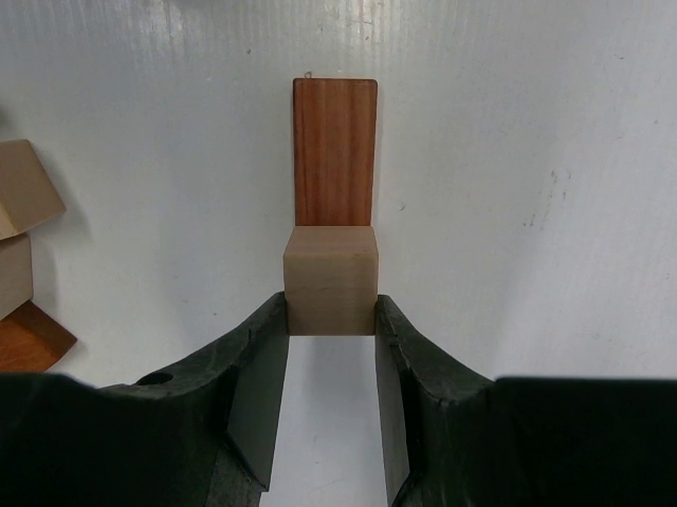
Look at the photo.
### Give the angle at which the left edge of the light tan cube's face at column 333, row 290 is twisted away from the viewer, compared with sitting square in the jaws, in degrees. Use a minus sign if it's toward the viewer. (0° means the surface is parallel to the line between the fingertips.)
-2

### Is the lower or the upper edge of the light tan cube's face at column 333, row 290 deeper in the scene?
the lower edge

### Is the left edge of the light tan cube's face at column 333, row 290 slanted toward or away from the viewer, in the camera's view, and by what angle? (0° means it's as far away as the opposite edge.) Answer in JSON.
{"direction": "away", "degrees": 1}

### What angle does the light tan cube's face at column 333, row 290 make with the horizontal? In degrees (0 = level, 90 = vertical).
5 deg

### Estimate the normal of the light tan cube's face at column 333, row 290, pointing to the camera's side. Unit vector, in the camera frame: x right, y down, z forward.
[0.00, 0.31, -0.95]

